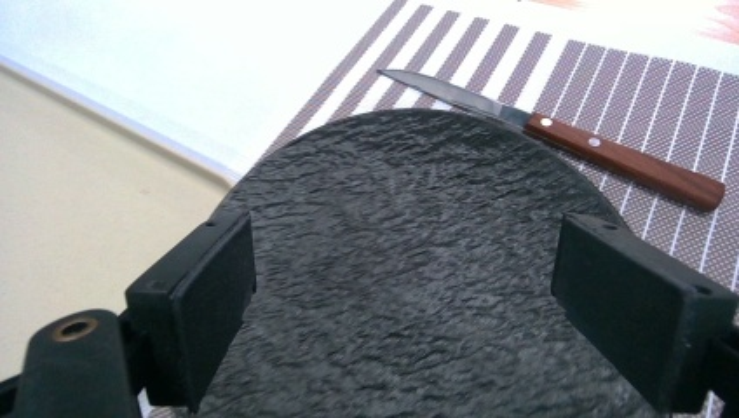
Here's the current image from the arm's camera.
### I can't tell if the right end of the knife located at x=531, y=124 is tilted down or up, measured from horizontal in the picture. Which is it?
Down.

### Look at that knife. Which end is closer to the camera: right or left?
Right.

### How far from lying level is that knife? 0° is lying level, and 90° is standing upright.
5 deg.

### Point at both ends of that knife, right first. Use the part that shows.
x=723, y=197 and x=380, y=66

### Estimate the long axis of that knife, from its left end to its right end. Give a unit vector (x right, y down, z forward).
x=0.76, y=0.46, z=-0.46

